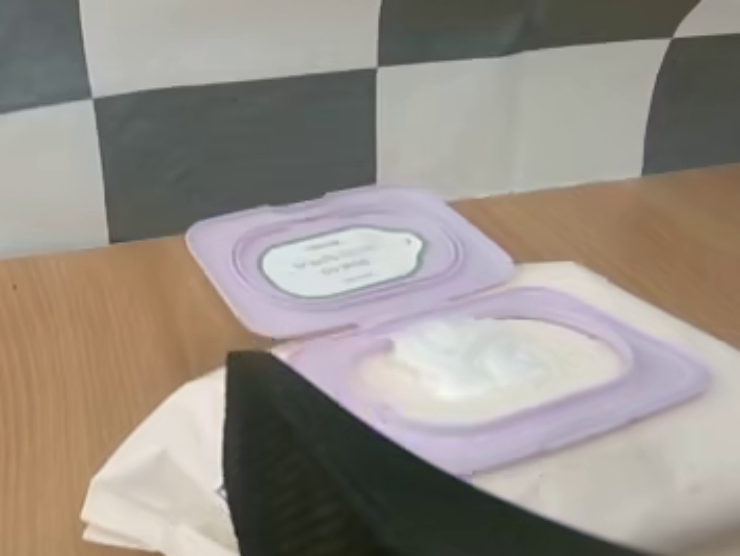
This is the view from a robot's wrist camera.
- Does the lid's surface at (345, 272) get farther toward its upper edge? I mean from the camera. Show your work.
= Normal (right, down, forward): (0.19, -0.77, -0.61)
Result: yep
